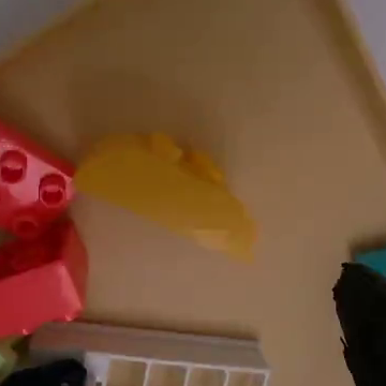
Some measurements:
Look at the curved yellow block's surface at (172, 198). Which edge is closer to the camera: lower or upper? upper
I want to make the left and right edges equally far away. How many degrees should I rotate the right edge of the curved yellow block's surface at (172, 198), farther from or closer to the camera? turn it 10° closer to the camera
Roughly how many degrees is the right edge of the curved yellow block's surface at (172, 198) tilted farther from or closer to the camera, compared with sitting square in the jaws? 5° farther
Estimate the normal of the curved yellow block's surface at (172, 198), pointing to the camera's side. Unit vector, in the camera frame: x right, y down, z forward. (0.21, 0.24, -0.95)
